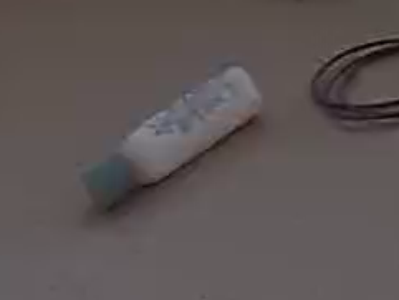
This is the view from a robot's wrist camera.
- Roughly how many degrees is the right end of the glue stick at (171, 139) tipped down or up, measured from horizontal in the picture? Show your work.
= Ends: right (254, 83); left (89, 197)
Result: 35° up.
